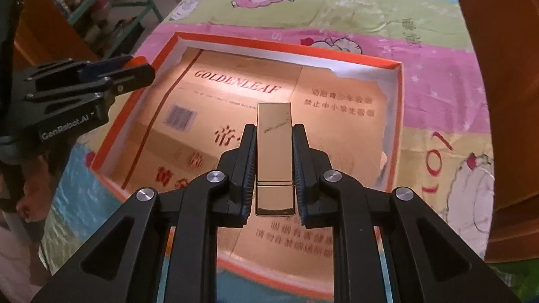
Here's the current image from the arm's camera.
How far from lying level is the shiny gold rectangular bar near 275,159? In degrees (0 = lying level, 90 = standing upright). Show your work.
Ends: upper 272,102; lower 277,216
Axis, lower to upper (right, down, forward): x=-0.03, y=-0.94, z=0.34
Up: x=-0.17, y=-0.33, z=-0.93
Result: 0 degrees

